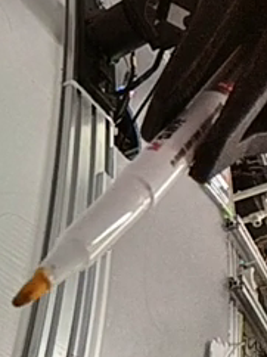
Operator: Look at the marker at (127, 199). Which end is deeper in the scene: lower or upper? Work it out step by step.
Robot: Ends: upper (226, 78); lower (17, 308)
Axis, lower to upper (right, down, forward): (0.54, -0.56, 0.62)
Result: upper
